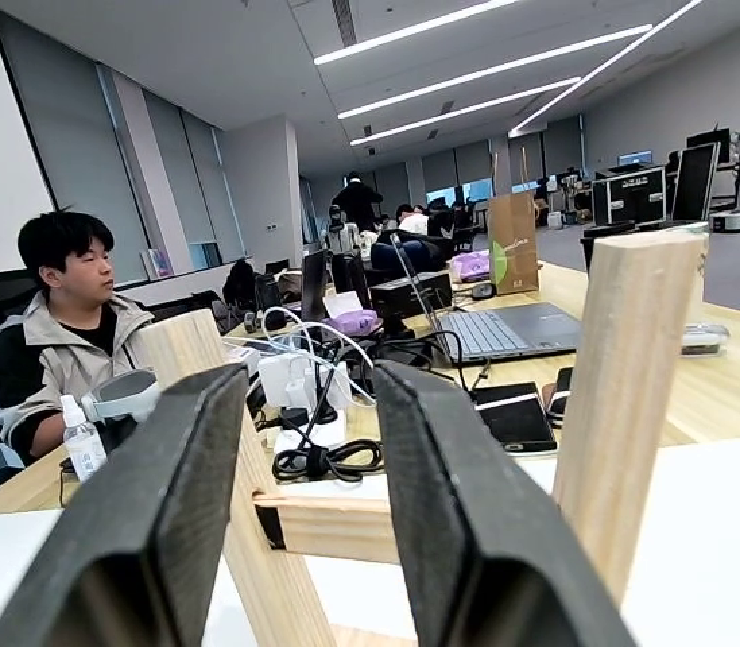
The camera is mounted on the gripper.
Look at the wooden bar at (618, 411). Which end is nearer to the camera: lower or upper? The upper end.
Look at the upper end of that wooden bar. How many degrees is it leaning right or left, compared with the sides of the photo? 10° right.
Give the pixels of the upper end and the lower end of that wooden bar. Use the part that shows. (647, 233) and (587, 592)
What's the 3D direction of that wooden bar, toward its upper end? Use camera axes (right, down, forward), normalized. (-0.03, -0.97, -0.24)
